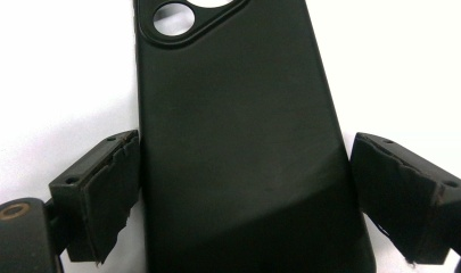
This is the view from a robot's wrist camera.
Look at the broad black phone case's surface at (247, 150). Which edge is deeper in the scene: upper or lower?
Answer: Upper
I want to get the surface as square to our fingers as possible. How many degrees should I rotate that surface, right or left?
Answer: Turn it right by 1 degree
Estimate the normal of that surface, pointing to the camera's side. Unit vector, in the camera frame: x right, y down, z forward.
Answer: (0.02, -0.21, -0.98)
